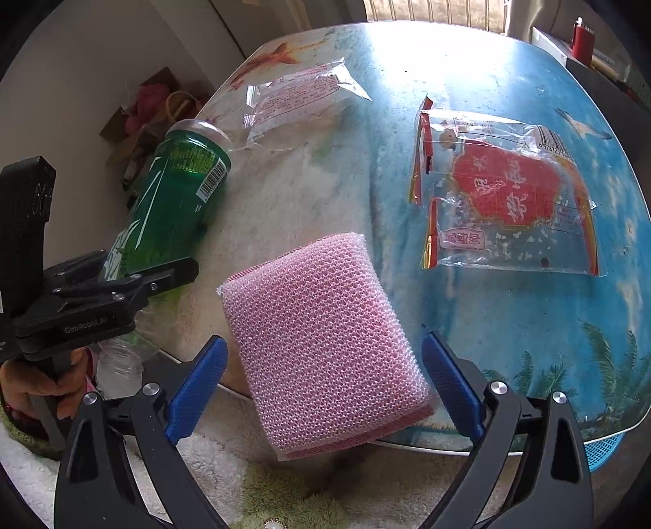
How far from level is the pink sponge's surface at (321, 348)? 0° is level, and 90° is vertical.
5°
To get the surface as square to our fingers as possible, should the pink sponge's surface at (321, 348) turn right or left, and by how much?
turn it right by 13°
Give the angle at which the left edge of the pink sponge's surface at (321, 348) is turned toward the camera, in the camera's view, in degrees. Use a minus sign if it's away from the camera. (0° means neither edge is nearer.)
-11
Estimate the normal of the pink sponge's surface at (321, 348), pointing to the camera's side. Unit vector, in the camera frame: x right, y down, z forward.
(-0.18, -0.35, -0.92)
